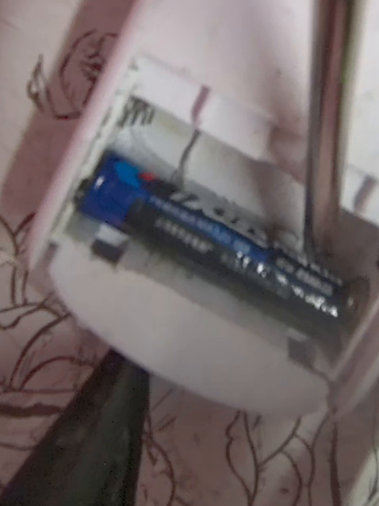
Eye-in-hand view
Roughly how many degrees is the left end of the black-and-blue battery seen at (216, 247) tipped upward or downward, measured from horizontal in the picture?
30 degrees upward
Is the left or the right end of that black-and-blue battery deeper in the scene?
the right end
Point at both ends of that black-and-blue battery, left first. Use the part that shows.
(88, 173) and (348, 321)
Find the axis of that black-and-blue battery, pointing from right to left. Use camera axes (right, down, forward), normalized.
[-0.88, -0.47, -0.10]
